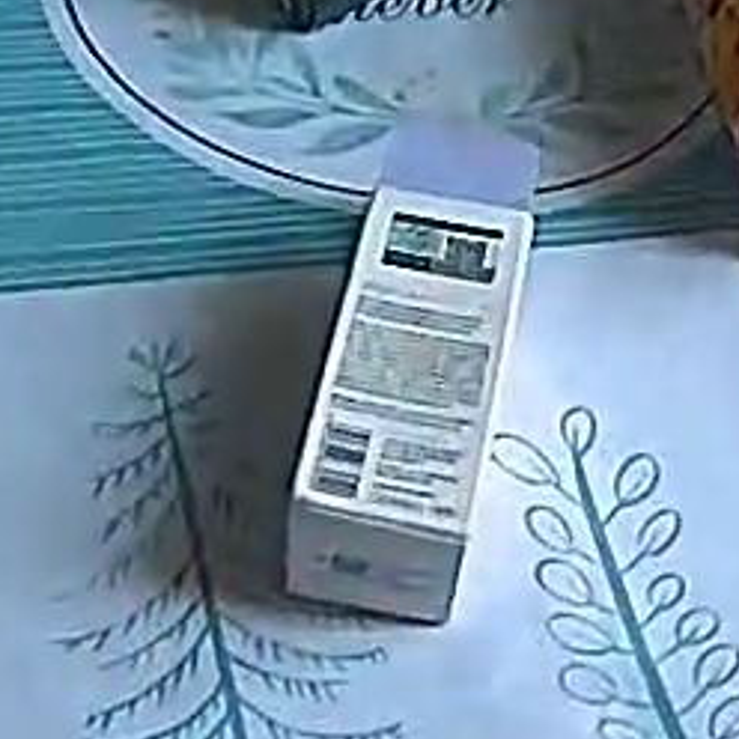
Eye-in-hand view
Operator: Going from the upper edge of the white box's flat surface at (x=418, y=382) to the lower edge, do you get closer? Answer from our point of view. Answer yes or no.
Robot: yes
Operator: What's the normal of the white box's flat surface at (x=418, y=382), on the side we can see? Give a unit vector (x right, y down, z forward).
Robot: [0.07, -0.61, -0.79]
